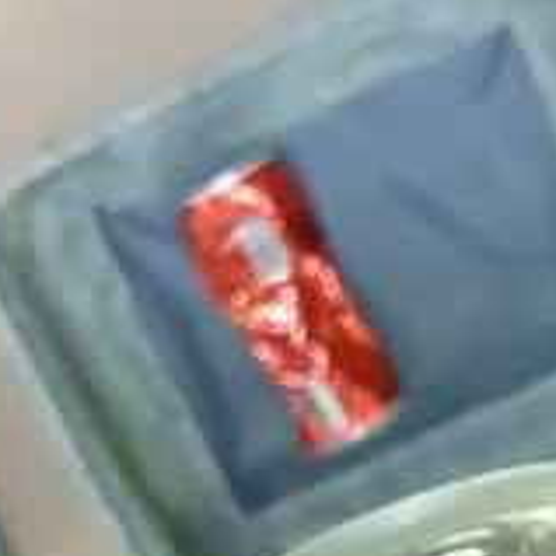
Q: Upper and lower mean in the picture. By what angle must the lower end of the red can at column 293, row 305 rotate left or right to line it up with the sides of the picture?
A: turn it 32 degrees left
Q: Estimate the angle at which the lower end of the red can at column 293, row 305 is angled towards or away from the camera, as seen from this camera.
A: 4 degrees away
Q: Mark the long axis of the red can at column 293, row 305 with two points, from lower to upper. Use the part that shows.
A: column 371, row 432 and column 215, row 179
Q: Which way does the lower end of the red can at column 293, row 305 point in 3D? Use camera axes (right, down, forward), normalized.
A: (0.52, 0.85, 0.04)
